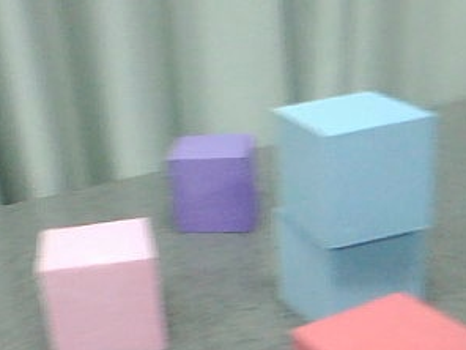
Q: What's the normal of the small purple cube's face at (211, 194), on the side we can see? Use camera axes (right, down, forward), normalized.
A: x=-0.15, y=0.35, z=-0.92
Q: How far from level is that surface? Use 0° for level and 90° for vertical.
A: 89°
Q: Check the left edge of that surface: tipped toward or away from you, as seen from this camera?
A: Away
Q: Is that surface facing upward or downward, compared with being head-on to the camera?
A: Down
